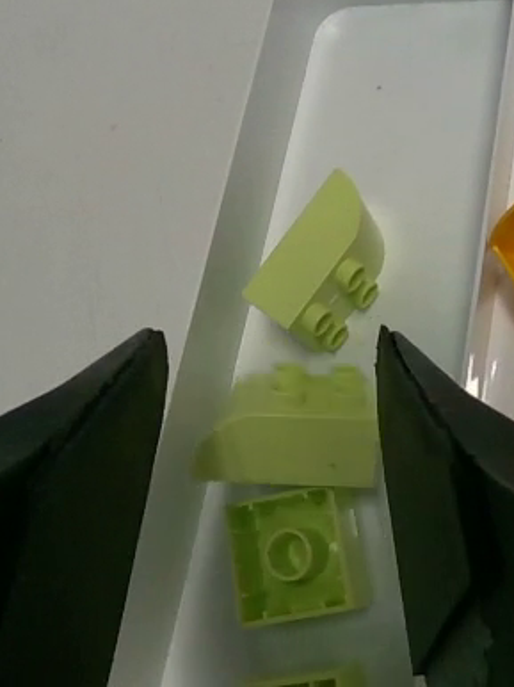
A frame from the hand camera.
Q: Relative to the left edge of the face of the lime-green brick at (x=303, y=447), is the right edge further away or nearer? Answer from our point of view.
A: nearer
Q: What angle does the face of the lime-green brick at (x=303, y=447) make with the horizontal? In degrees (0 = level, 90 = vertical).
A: 12°
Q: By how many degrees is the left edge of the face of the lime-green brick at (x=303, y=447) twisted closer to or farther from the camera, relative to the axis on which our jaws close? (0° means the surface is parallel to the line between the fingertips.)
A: farther by 19°
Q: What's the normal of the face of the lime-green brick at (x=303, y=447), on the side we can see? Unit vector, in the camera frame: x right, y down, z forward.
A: [-0.39, -0.04, -0.92]
